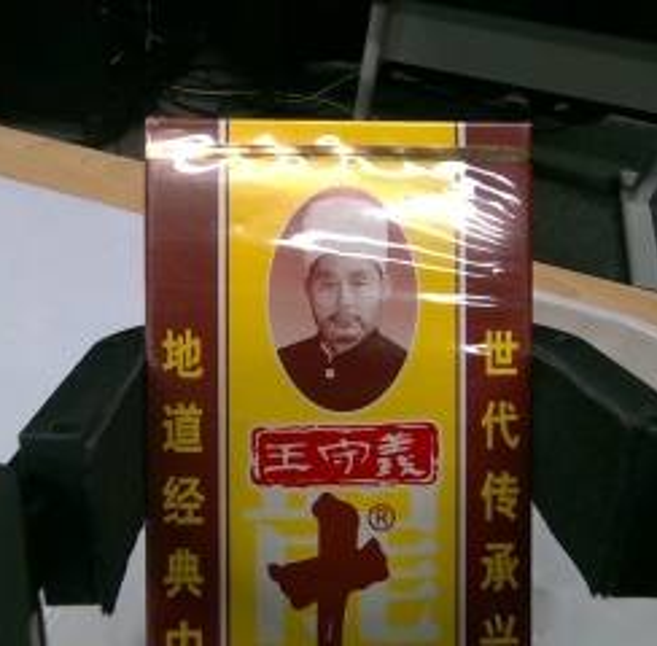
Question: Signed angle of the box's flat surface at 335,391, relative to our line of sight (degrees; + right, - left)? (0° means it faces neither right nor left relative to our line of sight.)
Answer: 6

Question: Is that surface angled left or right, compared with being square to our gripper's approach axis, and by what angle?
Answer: Right by 1°.

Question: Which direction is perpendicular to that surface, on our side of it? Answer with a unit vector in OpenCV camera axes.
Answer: (0.09, 0.00, -1.00)

